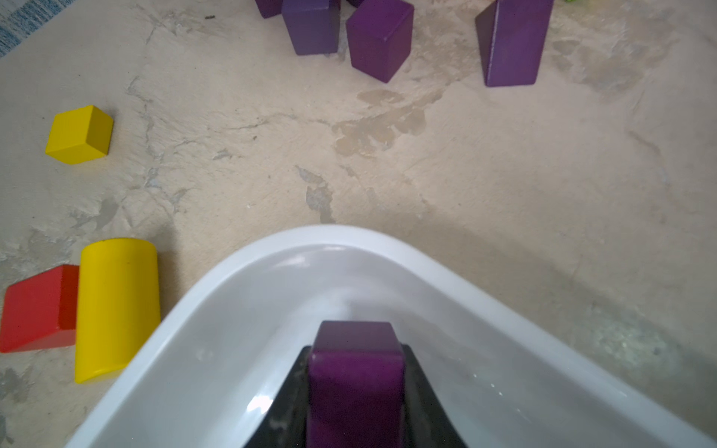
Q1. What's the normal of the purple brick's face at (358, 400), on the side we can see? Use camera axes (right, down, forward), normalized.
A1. [0.03, 0.02, -1.00]

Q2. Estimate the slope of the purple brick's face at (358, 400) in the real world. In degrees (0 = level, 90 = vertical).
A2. 21°

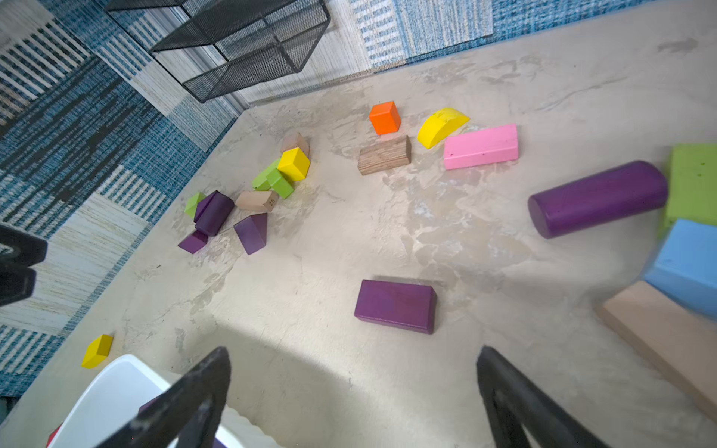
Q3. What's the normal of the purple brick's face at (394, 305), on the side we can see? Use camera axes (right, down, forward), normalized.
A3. [-0.44, -0.52, -0.73]

